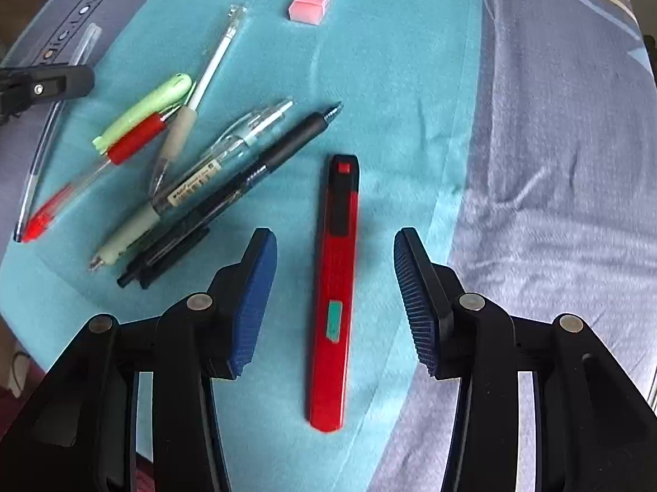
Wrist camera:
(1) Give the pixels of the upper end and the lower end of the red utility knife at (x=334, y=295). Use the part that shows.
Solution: (x=343, y=154) and (x=324, y=433)
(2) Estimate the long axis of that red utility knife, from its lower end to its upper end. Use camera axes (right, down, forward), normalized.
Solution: (0.07, -0.99, 0.11)
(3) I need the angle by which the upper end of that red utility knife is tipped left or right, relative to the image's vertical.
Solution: right by 4°
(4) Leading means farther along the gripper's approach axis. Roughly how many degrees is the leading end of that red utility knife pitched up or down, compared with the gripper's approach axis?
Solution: up by 52°
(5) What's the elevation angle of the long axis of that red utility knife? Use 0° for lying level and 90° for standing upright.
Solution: 3°
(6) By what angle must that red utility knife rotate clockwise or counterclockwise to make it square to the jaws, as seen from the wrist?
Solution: turn it counterclockwise by 5°
